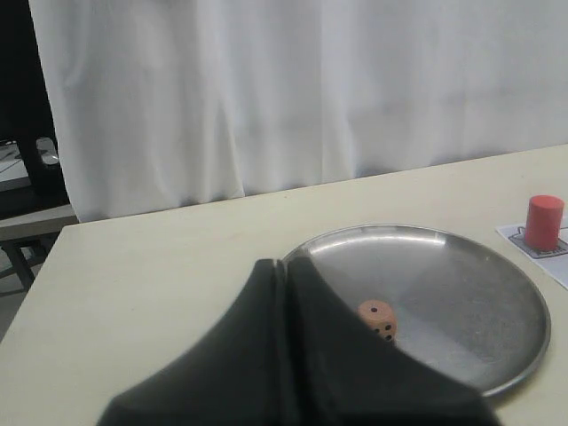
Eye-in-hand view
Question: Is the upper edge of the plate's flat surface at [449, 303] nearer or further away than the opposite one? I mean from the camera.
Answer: Further away.

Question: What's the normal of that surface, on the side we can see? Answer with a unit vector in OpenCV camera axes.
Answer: [-0.08, -0.88, -0.46]

